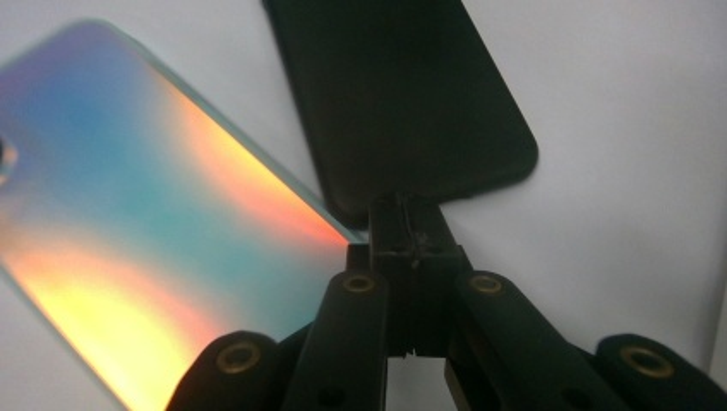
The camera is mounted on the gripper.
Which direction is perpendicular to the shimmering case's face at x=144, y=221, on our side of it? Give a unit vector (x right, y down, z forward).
[0.10, -0.33, -0.94]
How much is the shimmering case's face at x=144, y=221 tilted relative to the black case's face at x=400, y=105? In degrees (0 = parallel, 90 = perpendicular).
2°
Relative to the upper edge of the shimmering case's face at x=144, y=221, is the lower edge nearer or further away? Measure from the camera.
nearer
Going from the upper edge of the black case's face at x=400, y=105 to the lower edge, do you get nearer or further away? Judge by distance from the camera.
nearer
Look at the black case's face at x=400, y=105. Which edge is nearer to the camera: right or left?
the left edge
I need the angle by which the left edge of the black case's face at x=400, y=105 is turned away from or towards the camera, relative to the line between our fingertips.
towards the camera by 4°
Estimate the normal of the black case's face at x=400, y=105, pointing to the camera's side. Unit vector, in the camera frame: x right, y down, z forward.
[0.07, -0.31, -0.95]
